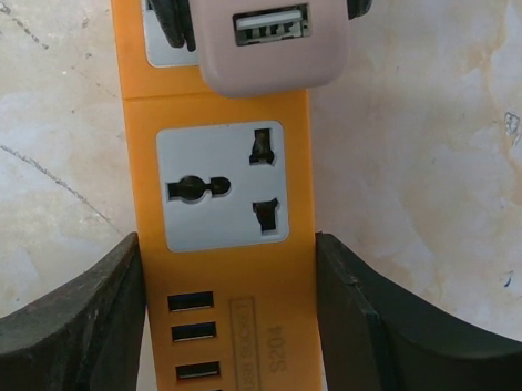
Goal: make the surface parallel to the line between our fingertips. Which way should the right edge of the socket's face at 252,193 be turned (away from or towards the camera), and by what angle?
turn it towards the camera by 6°
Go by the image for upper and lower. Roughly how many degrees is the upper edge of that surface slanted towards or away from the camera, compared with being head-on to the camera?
towards the camera by 13°
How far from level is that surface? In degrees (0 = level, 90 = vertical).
2°
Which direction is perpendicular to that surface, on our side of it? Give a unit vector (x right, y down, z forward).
(0.13, 0.23, -0.96)
